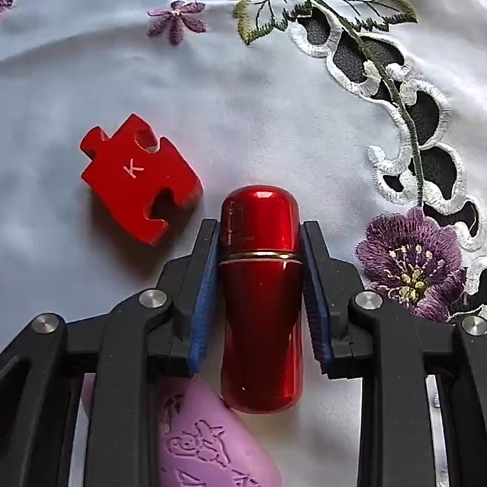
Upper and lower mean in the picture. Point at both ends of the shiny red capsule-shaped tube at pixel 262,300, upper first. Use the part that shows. 260,185 and 264,414
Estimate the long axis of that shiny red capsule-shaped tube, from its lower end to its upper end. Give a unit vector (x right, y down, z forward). [0.00, -0.99, 0.14]
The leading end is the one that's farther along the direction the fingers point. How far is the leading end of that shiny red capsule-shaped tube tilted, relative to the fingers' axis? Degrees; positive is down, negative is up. -50
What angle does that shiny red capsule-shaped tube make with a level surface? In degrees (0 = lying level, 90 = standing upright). 2°
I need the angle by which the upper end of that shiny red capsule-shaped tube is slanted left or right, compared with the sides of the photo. 1° left
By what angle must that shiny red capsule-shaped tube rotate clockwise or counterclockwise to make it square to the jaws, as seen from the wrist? Turn it 1° clockwise
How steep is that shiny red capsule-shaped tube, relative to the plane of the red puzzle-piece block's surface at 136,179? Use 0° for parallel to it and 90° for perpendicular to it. 0°
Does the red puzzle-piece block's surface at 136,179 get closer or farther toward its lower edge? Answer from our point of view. Closer
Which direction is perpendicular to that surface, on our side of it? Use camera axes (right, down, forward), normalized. [0.02, -0.13, -0.99]
